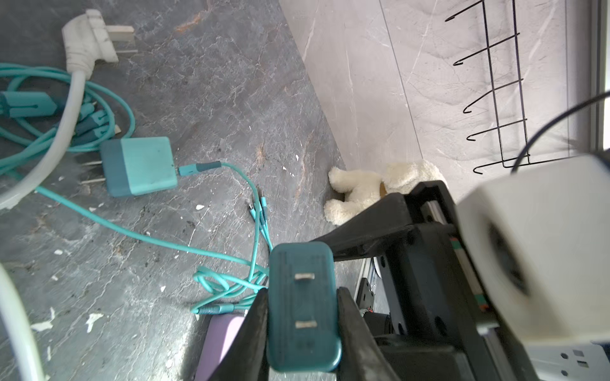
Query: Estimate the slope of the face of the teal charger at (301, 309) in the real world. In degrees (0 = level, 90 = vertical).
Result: 52°
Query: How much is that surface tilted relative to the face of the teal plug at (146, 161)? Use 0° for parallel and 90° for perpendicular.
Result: 40°
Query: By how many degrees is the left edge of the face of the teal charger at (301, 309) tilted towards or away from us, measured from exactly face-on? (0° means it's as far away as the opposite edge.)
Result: Towards by 1°
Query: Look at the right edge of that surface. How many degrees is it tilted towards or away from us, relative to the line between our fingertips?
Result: Away by 1°
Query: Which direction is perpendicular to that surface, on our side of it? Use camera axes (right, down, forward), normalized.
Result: (0.03, -0.42, -0.91)
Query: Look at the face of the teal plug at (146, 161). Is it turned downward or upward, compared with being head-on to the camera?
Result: Up
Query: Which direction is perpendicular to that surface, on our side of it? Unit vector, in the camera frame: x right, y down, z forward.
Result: (0.64, -0.15, -0.75)
